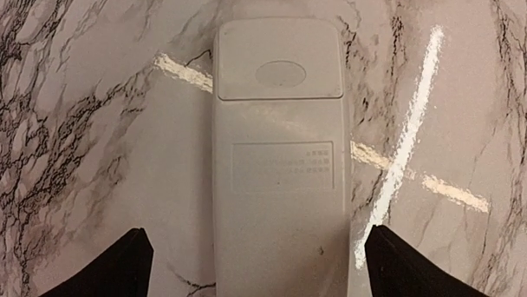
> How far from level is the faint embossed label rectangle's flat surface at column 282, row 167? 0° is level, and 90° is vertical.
1 degree
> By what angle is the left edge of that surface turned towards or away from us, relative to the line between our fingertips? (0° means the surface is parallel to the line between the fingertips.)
away by 2 degrees
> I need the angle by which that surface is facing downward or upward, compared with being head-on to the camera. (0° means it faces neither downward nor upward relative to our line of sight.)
down by 5 degrees
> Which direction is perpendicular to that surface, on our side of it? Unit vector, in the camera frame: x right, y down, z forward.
x=-0.02, y=0.03, z=-1.00
